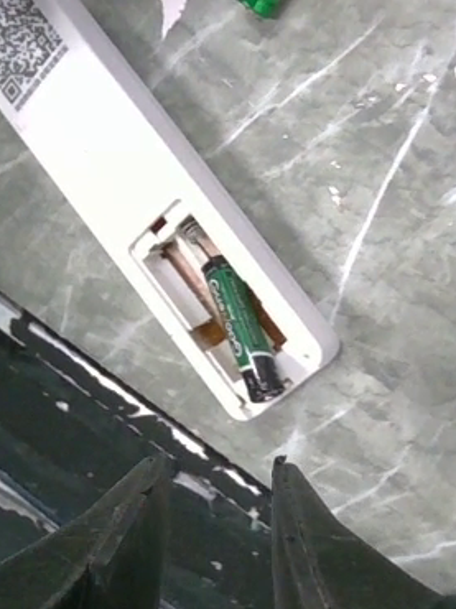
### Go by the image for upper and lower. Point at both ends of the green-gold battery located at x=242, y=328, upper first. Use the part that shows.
x=214, y=256 and x=270, y=399

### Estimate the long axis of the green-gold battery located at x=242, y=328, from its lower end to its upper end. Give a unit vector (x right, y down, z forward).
[-0.34, -0.87, 0.36]

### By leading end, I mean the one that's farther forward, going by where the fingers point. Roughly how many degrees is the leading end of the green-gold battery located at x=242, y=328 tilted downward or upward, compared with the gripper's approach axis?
25° up

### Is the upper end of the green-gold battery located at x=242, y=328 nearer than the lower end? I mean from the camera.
No

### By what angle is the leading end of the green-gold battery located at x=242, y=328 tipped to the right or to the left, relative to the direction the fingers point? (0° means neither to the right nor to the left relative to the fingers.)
22° left

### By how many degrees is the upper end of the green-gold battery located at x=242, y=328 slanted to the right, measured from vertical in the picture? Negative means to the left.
-21

